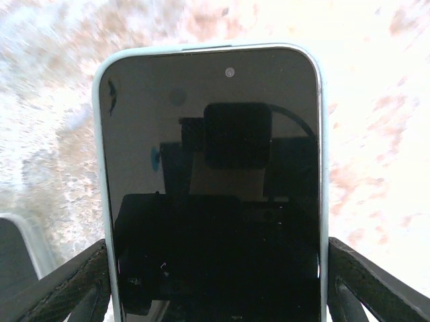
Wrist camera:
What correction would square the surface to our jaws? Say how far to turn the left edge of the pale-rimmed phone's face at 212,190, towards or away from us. Turn it 1° towards us.
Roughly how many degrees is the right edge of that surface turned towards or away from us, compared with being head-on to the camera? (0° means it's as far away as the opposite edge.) 1° towards.
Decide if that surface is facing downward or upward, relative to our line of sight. Down.
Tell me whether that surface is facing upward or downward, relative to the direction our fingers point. Up.
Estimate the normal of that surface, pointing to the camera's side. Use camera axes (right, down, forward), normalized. (-0.02, 0.09, -1.00)
